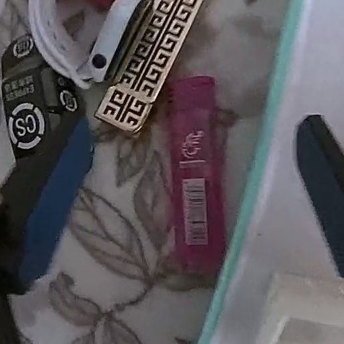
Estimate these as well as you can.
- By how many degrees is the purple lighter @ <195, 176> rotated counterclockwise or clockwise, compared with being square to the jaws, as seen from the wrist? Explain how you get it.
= Ends: upper <190, 76>; lower <200, 275>
Axis, lower to upper (right, down, forward): (-0.03, -1.00, 0.07)
Fingers: (0.03, -0.60, 0.80)
Result: 3° counterclockwise.
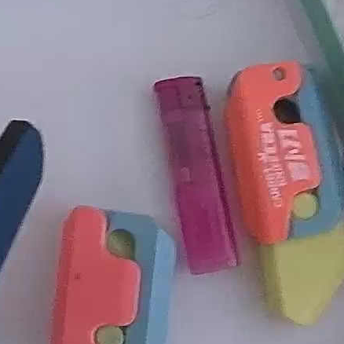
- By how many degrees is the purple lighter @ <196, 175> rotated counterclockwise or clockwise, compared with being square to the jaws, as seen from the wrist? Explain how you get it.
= Ends: upper <178, 76>; lower <215, 273>
Axis, lower to upper (right, down, forward): (-0.16, -0.98, 0.13)
Fingers: (0.03, -0.58, 0.81)
Result: 14° counterclockwise.
